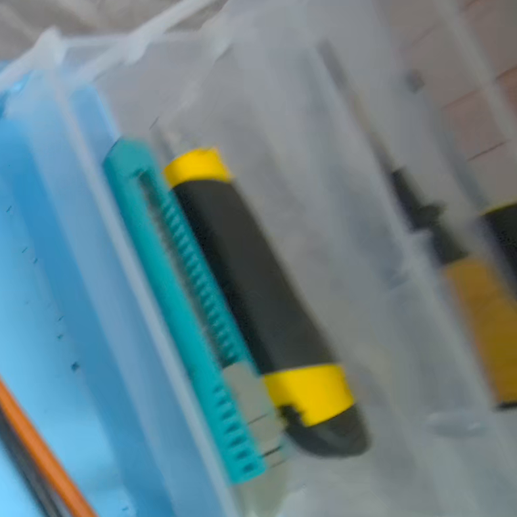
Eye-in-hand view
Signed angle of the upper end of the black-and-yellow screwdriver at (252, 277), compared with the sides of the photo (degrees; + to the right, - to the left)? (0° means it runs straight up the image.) -27
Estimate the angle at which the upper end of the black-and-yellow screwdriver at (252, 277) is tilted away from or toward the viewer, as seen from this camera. 6 degrees away from the viewer
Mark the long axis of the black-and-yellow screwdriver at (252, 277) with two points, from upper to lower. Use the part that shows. (168, 114) and (344, 457)
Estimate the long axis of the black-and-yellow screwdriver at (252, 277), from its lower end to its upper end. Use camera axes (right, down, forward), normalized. [-0.44, -0.89, 0.12]
